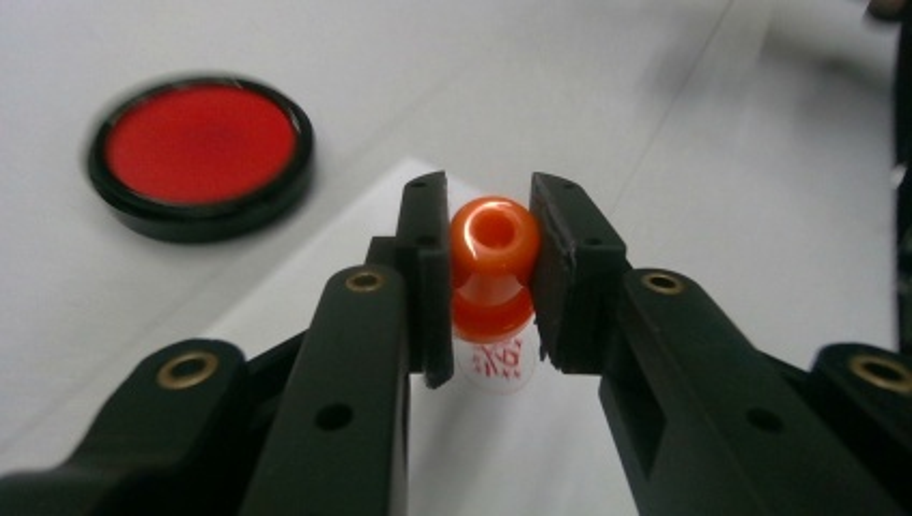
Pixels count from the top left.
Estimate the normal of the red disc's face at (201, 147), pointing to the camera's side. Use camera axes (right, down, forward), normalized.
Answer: x=0.16, y=-0.55, z=-0.82
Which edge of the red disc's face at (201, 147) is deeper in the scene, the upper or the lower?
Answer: Upper
